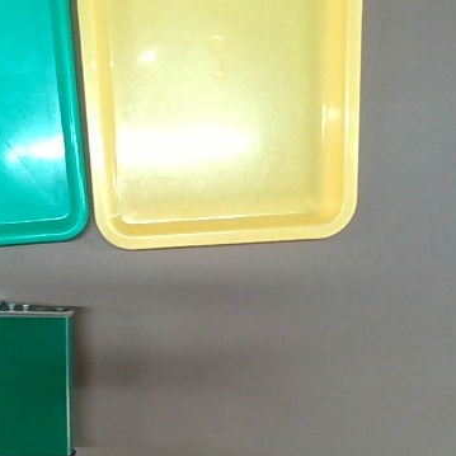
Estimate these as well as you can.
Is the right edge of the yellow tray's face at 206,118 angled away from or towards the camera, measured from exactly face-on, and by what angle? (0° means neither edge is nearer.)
7° away

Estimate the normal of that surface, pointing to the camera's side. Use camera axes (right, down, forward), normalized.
[0.17, 0.05, -0.98]

